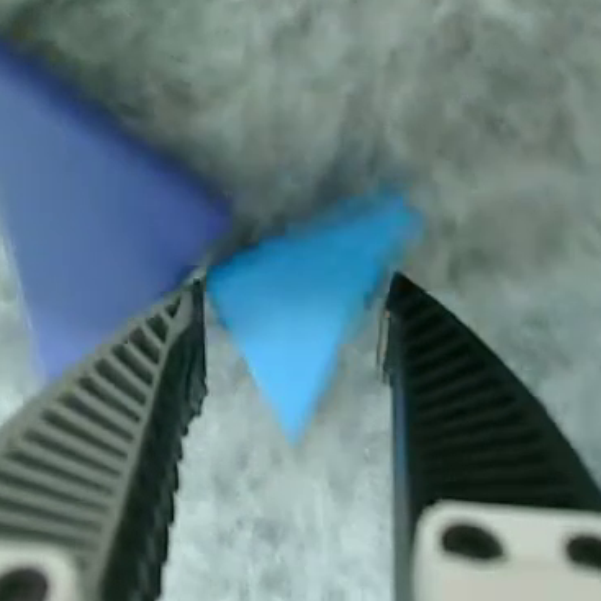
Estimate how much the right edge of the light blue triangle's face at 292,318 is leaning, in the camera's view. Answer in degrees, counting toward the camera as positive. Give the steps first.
Normal (right, down, forward): [-0.12, 0.30, -0.95]
Result: 8
